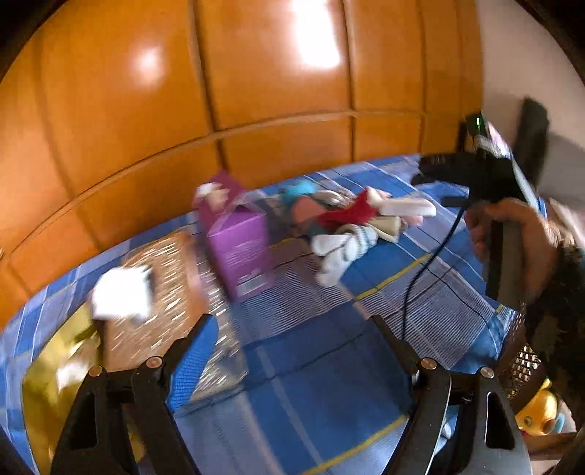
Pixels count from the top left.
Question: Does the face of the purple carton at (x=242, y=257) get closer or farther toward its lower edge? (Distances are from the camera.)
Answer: Farther

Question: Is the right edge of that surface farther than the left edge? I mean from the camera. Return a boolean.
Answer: True

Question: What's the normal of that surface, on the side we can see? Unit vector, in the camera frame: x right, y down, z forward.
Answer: (0.56, 0.50, -0.67)

